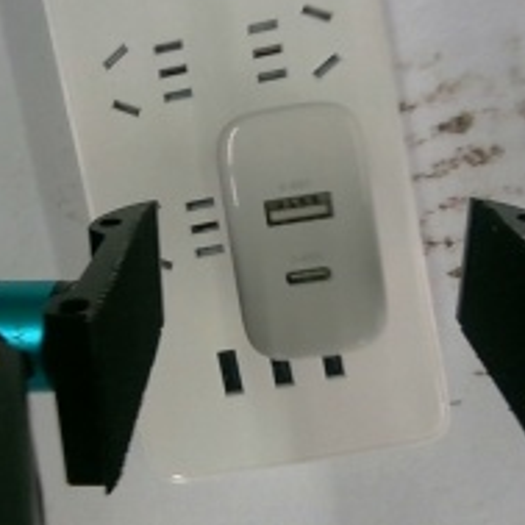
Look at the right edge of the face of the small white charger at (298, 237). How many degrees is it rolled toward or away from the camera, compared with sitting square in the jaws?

4 degrees toward

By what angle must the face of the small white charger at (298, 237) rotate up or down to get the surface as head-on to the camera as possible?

turn it 7 degrees up

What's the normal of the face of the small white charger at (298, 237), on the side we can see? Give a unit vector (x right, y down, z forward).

(-0.04, 0.17, -0.99)

